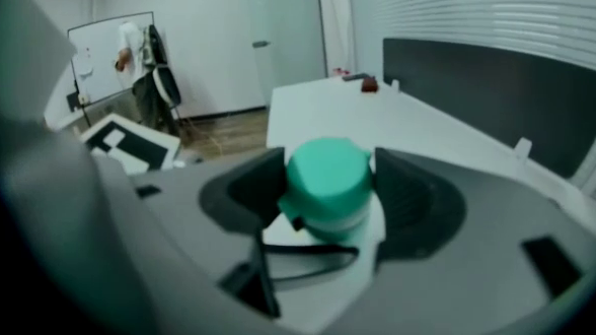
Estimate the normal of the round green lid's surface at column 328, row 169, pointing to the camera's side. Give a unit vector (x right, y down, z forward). (-0.19, -0.36, -0.91)
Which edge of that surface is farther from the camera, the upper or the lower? Upper
